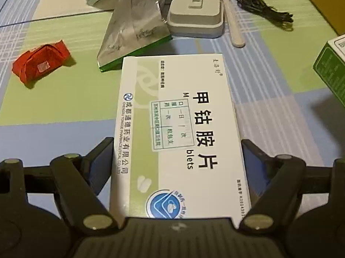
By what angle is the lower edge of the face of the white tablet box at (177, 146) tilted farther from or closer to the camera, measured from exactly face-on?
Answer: closer by 26°
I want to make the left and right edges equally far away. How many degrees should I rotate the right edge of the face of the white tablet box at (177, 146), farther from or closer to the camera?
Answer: turn it farther from the camera by 1°
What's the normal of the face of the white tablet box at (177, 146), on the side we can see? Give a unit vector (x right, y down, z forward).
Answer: [-0.03, -0.49, -0.87]
